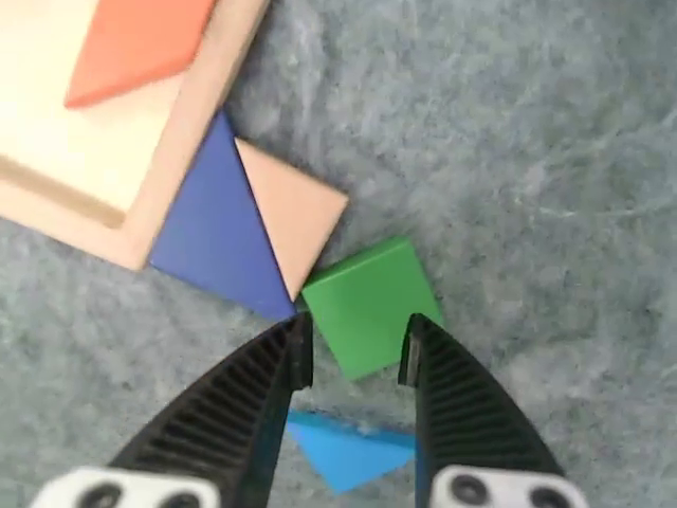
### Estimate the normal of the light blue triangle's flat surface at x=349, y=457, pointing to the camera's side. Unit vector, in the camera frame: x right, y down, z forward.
[0.05, 0.30, -0.95]

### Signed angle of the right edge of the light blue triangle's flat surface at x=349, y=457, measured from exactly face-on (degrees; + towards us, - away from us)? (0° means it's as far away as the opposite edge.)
-5

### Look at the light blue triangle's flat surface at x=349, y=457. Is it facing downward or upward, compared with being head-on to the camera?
downward

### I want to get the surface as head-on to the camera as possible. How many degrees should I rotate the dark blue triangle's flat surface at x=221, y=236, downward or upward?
turn it 12° upward

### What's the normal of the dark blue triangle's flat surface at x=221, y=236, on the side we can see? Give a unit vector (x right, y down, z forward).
[0.08, 0.24, -0.97]

